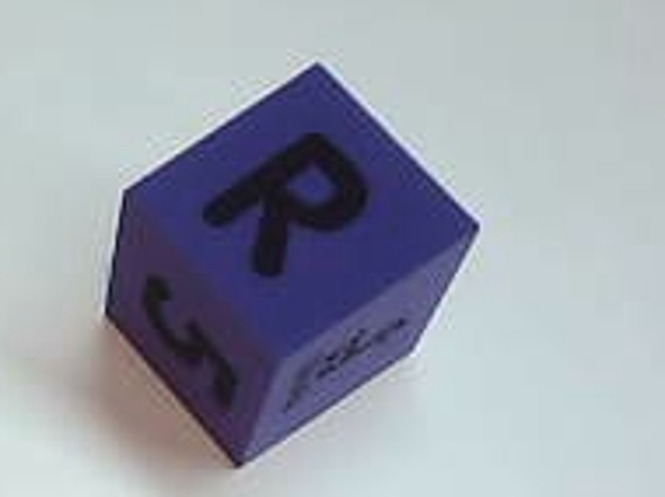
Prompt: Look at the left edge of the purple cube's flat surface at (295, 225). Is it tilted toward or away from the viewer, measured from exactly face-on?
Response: Toward

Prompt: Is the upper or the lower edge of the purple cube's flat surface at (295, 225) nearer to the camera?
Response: Lower

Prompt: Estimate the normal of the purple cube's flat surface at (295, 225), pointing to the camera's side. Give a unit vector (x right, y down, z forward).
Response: x=0.18, y=-0.52, z=-0.84

